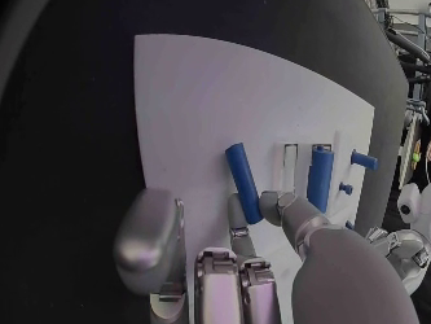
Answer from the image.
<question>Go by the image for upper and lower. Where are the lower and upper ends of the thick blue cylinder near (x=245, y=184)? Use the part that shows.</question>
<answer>(x=256, y=222) and (x=233, y=145)</answer>
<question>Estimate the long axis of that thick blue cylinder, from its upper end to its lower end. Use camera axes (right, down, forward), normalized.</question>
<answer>(0.37, 0.93, -0.02)</answer>
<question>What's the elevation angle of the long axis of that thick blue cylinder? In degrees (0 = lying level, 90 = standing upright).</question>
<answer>16 degrees.</answer>
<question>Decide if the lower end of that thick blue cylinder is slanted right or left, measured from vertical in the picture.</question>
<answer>Right.</answer>
